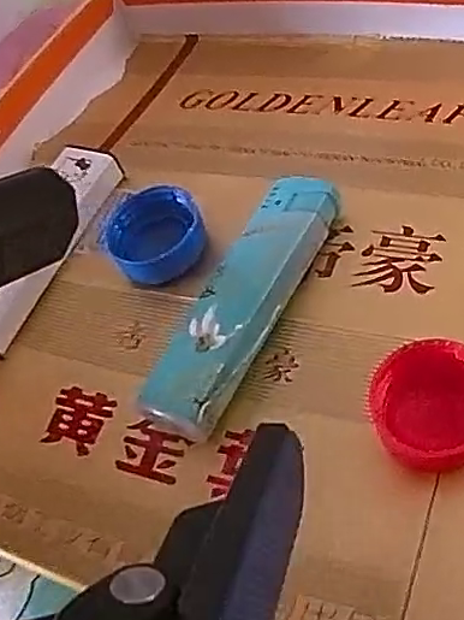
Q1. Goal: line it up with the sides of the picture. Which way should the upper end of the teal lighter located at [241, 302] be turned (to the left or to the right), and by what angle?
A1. Turn it left by 30°

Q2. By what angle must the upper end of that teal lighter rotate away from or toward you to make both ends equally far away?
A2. Turn it toward me by 26°

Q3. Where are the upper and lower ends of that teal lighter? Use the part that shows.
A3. [318, 175] and [169, 430]

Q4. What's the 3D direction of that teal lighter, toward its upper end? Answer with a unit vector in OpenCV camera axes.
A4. [0.47, -0.79, 0.40]

